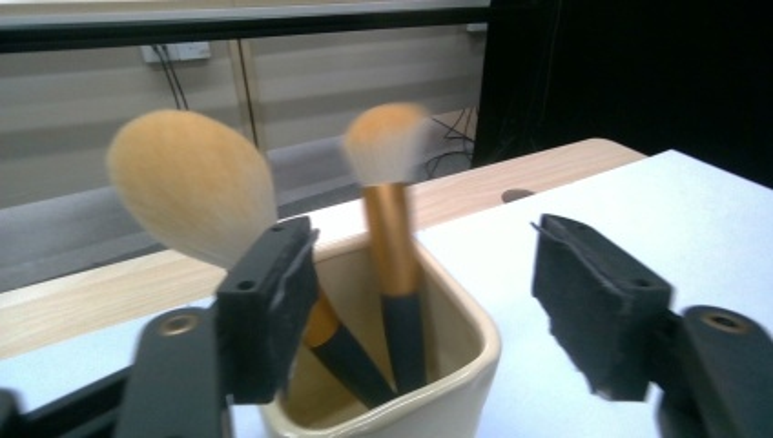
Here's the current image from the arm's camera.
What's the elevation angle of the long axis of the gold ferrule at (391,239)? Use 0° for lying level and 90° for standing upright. 58 degrees.
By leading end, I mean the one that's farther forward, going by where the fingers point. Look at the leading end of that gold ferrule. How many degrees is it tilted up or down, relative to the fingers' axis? 74 degrees up.
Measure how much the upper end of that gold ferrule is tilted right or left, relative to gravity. 9 degrees left.
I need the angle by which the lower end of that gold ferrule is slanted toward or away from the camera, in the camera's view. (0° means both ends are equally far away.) 5 degrees away from the camera.
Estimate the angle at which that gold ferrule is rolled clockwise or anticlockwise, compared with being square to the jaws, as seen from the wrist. 8 degrees anticlockwise.
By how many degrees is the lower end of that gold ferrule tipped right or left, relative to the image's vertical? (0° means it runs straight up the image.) 8 degrees right.
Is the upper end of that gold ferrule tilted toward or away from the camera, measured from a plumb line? Away from the camera.
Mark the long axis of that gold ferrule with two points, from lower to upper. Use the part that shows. (399,295) and (384,184)
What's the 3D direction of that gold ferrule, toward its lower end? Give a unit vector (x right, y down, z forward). x=0.14, y=0.99, z=0.03
